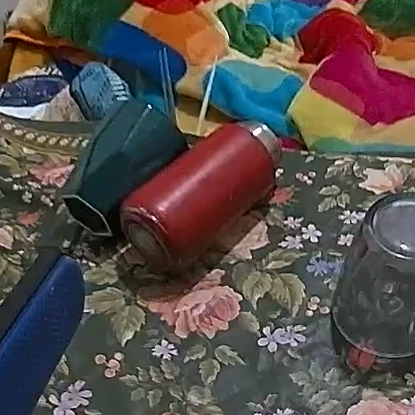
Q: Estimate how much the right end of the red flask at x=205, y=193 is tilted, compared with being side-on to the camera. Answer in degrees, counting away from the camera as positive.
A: 31
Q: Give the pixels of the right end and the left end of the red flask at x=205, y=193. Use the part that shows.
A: x=273, y=133 and x=137, y=251
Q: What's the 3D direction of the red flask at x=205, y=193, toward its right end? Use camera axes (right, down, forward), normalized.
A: x=0.65, y=-0.58, z=0.48
